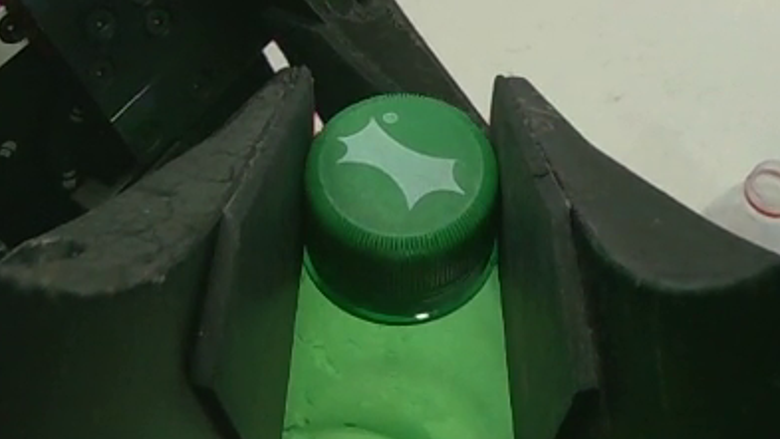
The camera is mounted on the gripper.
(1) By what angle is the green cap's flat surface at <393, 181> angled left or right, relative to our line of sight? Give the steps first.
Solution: Normal (right, down, forward): (0.04, -0.50, -0.86)
Result: 3° right.
